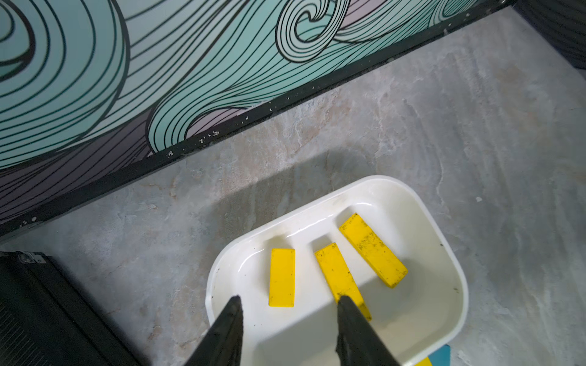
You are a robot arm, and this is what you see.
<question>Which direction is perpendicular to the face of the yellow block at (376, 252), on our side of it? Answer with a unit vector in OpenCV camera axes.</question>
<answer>[0.02, -0.29, -0.96]</answer>
